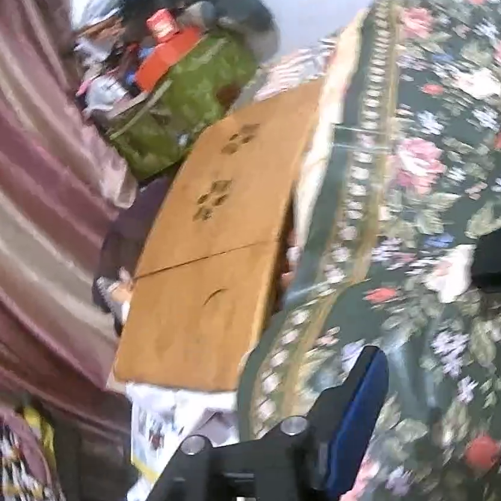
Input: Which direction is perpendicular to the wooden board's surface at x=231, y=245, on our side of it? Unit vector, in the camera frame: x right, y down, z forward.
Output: (-0.64, -0.51, -0.57)
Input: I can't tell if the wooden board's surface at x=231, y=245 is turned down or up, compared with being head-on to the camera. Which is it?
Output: up
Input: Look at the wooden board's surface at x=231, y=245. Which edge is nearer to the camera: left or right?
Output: right
